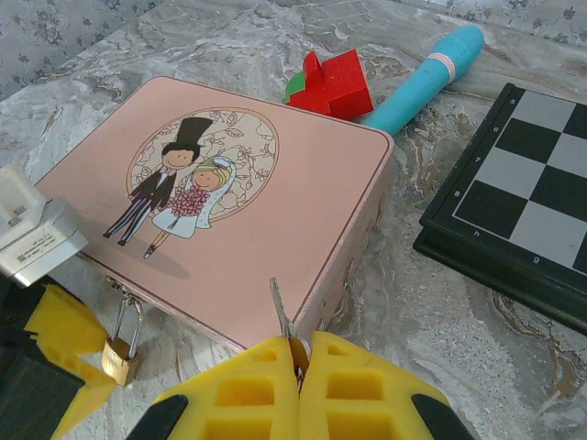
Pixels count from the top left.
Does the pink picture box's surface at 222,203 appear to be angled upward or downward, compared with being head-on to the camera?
Up
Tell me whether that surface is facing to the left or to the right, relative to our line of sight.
Left
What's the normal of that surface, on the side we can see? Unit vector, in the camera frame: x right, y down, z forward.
[-0.15, -0.53, -0.83]
